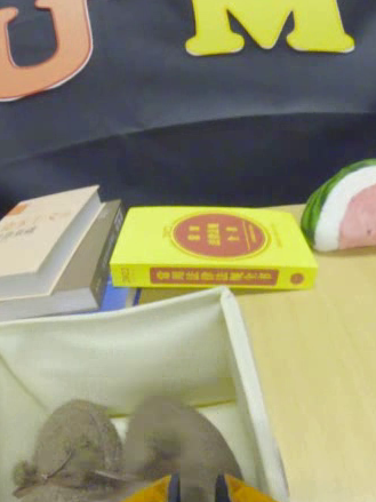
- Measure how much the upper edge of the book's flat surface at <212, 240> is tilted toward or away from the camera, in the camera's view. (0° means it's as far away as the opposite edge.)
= away from the camera by 58°
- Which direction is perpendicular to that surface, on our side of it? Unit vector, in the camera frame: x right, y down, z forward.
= [0.02, -0.83, -0.55]
